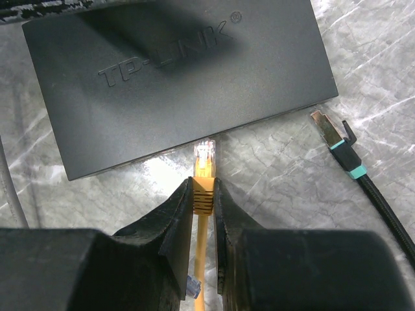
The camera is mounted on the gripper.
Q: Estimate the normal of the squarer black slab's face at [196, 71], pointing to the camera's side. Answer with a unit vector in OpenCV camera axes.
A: x=-0.16, y=0.07, z=-0.98
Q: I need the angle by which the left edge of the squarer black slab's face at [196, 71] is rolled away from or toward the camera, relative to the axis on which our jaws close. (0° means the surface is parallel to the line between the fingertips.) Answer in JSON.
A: {"direction": "away", "degrees": 7}
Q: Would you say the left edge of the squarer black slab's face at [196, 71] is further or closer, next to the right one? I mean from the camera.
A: further
